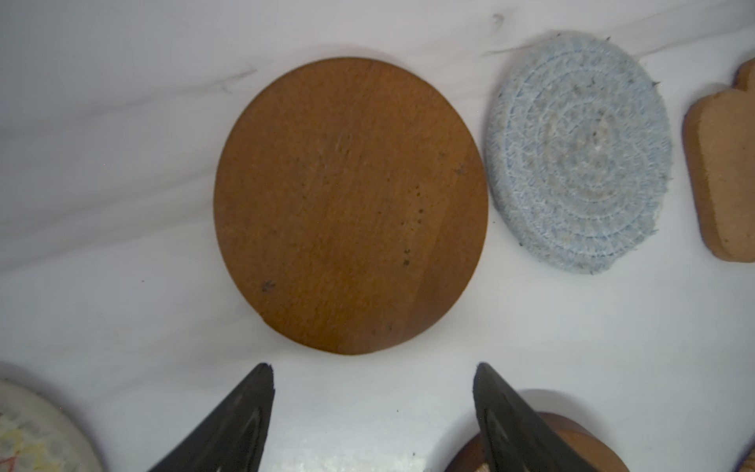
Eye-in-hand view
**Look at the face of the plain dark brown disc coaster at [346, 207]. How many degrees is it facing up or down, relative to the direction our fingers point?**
25° up

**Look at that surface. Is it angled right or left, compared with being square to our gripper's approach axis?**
right

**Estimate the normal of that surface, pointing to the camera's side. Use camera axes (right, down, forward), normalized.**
[0.19, 0.04, -0.98]

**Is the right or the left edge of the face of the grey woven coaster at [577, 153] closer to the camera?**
left

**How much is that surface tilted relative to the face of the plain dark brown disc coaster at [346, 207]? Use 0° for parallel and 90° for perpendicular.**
1°

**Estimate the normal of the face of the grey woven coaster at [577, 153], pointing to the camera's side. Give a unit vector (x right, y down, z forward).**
[0.19, 0.02, -0.98]

